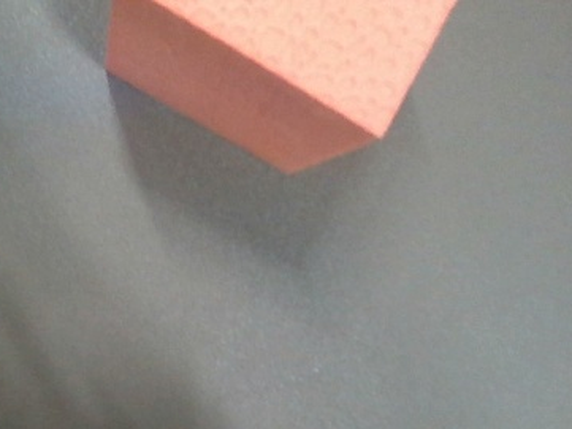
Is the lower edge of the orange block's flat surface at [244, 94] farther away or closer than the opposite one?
Farther away.
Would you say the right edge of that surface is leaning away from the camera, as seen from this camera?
Nope.
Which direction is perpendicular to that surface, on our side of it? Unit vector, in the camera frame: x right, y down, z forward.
(-0.46, 0.87, -0.19)
